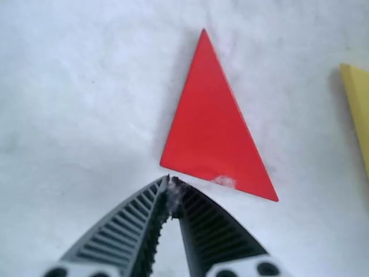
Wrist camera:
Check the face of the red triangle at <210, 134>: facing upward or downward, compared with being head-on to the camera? downward
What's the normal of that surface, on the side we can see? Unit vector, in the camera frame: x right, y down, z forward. x=-0.02, y=0.36, z=-0.93
